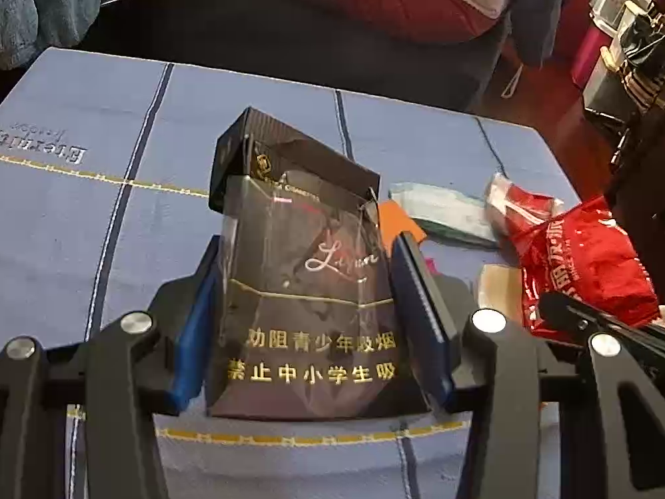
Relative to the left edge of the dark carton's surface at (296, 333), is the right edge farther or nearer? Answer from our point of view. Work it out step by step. Normal (right, down, forward): (0.41, -0.54, -0.73)
Result: farther
